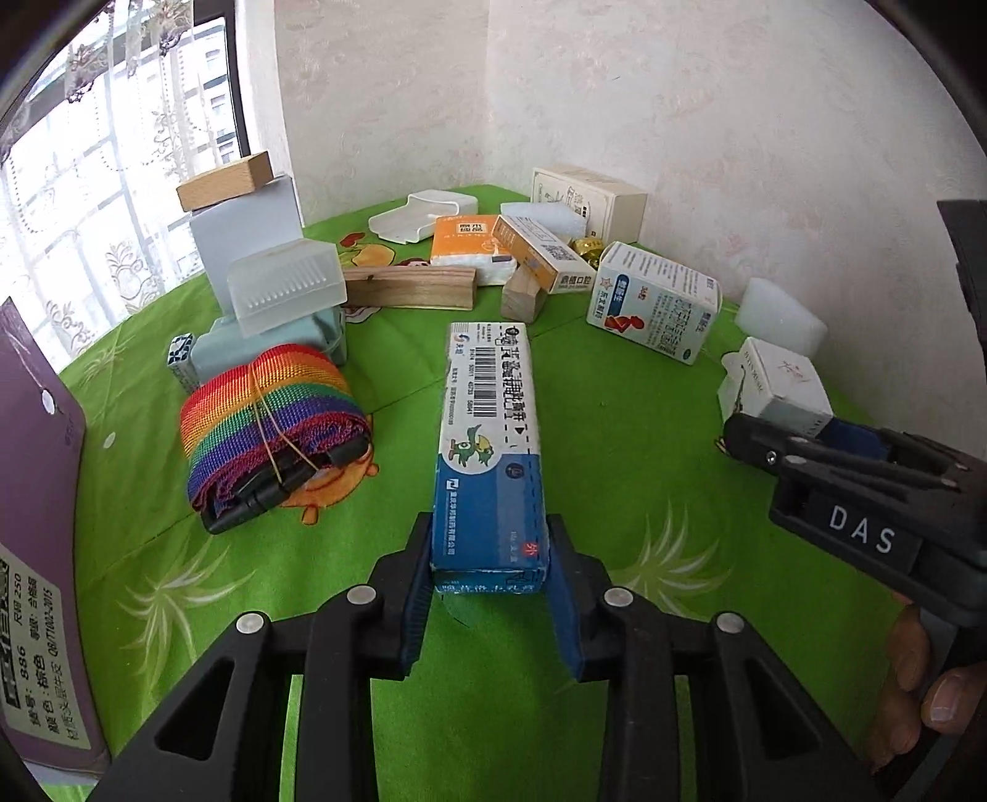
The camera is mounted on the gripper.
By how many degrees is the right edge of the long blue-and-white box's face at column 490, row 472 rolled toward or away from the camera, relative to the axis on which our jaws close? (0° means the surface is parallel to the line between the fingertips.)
Toward the camera by 1 deg.
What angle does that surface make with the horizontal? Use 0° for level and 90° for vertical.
2 deg.
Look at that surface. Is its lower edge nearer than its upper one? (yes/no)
Yes.
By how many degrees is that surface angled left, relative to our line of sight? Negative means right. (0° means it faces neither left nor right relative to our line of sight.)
0
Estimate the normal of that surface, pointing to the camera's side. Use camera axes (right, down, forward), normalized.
x=0.00, y=-0.67, z=-0.75
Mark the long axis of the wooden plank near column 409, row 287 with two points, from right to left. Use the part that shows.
column 476, row 289 and column 343, row 288
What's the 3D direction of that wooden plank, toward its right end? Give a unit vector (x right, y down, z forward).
x=1.00, y=0.08, z=-0.04
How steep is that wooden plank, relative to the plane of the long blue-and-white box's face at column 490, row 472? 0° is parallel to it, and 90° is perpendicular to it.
1 deg.
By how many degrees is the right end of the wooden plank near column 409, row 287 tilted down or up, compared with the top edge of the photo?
0 deg.
